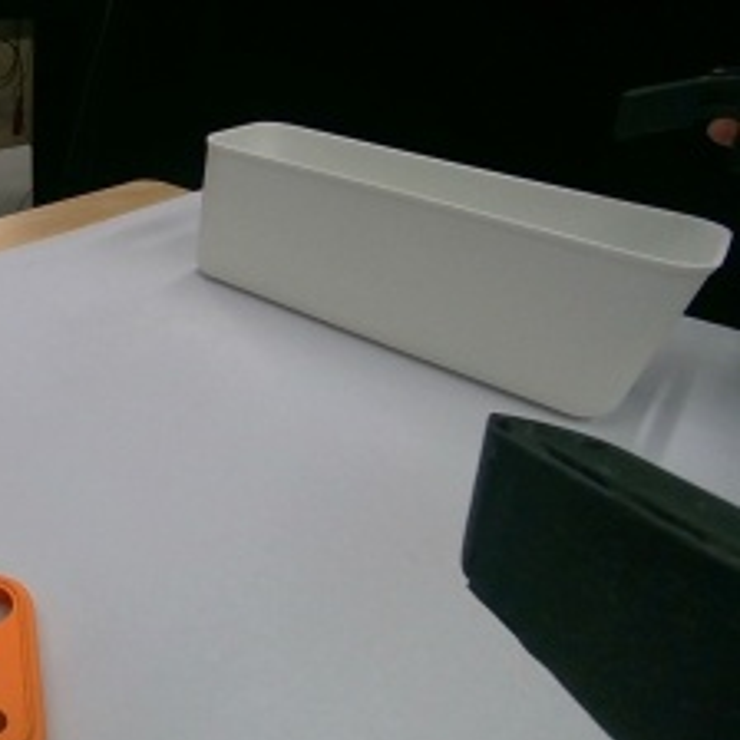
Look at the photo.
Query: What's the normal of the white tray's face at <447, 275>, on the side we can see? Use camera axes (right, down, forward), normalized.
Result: [-0.39, 0.39, -0.83]
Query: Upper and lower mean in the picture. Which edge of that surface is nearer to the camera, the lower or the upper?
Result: the upper edge
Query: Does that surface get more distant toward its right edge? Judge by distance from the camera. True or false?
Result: false
